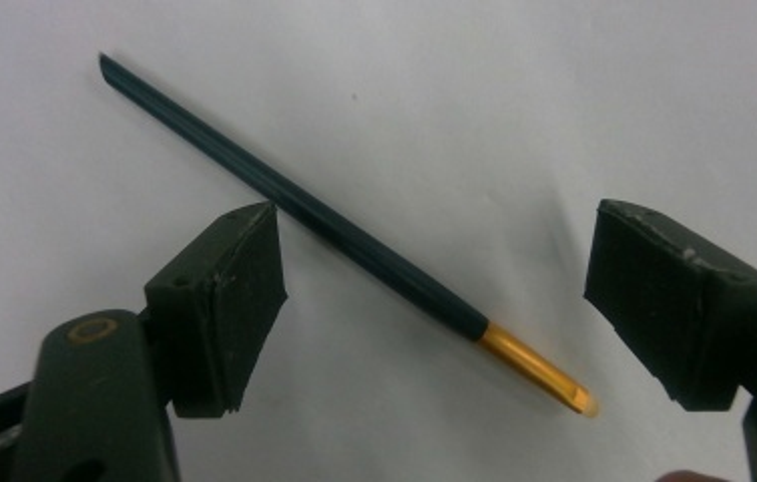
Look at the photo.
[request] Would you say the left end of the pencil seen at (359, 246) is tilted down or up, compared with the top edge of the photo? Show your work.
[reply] Ends: left (95, 62); right (597, 411)
Result: up
